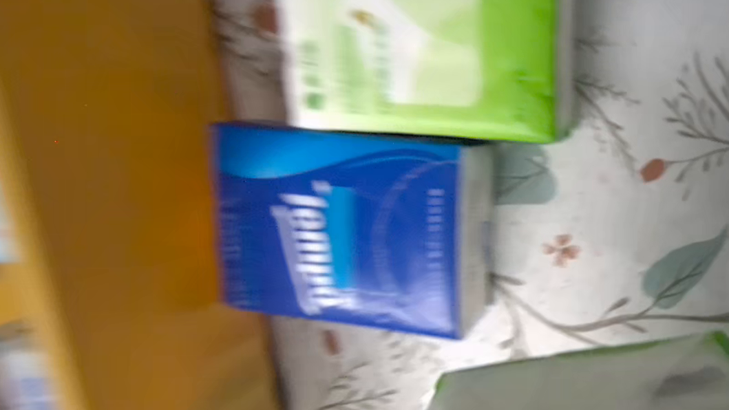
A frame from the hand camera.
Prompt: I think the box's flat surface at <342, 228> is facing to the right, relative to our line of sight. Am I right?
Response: No.

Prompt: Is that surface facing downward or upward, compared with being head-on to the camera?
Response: Down.

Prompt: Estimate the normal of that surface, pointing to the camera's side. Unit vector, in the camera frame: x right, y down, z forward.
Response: (-0.53, 0.13, -0.84)

